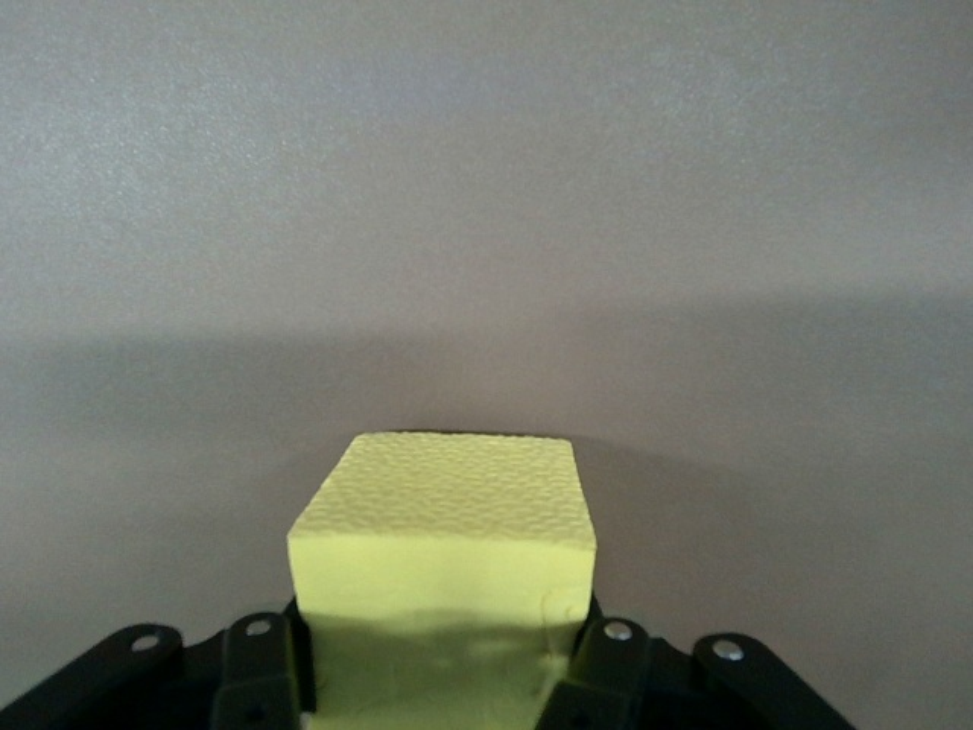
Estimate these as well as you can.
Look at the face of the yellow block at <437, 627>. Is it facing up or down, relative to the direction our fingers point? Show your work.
Normal (right, down, forward): [-0.02, 0.22, -0.98]
Fingers: [0.01, -0.08, 1.00]
Result: down
